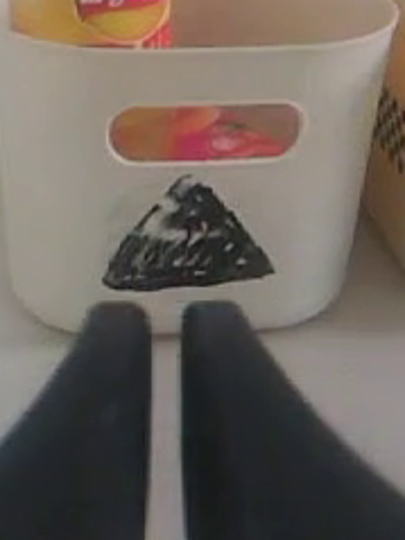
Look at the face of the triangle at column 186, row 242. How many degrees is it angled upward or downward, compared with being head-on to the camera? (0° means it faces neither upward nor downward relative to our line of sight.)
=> Downward by 36 deg
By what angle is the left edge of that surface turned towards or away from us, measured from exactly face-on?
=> Towards us by 9 deg
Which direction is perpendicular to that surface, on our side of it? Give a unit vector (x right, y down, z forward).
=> (0.13, 0.60, -0.79)
